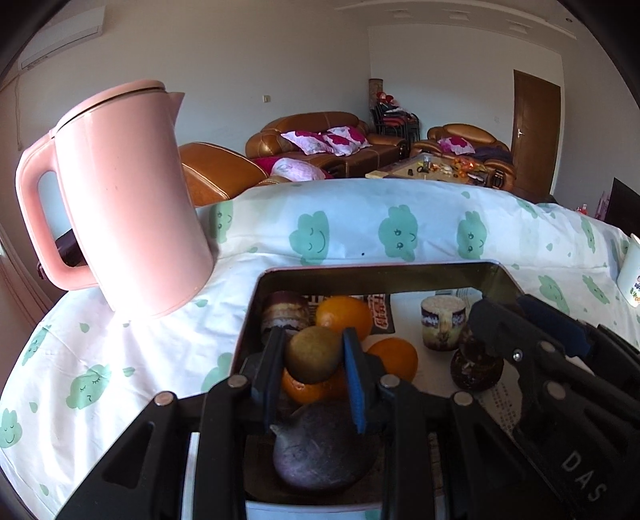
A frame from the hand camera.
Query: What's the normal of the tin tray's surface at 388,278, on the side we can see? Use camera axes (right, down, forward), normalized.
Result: (0.00, 0.65, -0.76)
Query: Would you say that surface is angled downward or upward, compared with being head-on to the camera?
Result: downward
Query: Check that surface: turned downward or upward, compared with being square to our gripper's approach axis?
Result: downward
